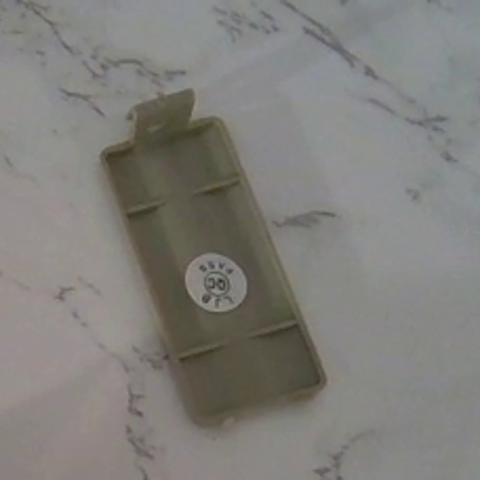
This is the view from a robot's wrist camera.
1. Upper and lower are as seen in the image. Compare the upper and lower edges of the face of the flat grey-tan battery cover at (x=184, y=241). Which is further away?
The upper edge
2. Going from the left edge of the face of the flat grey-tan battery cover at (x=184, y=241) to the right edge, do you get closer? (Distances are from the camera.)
No
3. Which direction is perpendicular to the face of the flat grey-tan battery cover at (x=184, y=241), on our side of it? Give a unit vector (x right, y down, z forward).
x=0.21, y=-0.48, z=-0.85
